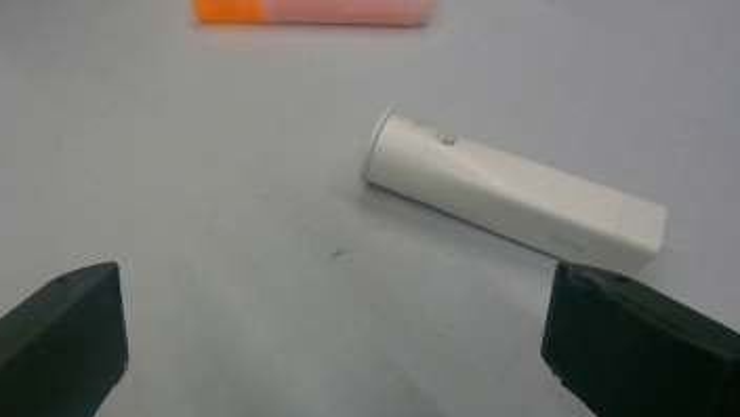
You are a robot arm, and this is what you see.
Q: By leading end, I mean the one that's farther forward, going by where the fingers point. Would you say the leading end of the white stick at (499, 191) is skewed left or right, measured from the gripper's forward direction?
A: Left
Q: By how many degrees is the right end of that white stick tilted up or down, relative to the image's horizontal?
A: 20 degrees down
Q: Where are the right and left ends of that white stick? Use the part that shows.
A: (660, 250) and (368, 143)
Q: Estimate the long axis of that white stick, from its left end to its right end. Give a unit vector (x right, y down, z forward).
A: x=0.92, y=0.38, z=-0.14
